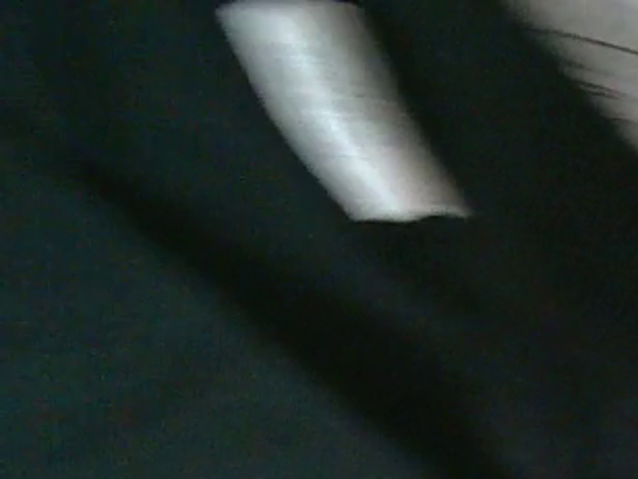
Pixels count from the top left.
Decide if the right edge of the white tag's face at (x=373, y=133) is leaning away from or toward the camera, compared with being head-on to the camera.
toward the camera
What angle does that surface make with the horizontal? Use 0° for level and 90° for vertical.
4 degrees
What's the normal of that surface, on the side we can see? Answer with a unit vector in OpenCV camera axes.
[-0.50, 0.09, -0.86]
